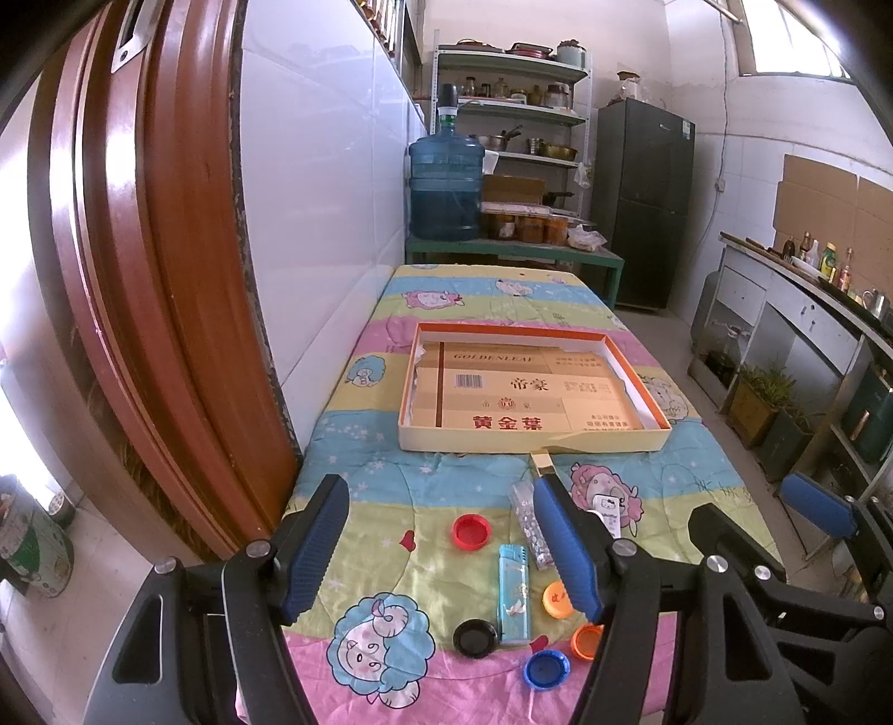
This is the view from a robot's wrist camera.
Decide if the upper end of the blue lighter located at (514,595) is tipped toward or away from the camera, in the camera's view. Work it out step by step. Ends: upper (512,543); lower (514,645)
Axis, lower to upper (right, down, forward): x=0.07, y=-0.51, z=0.86
Result: Away from the camera
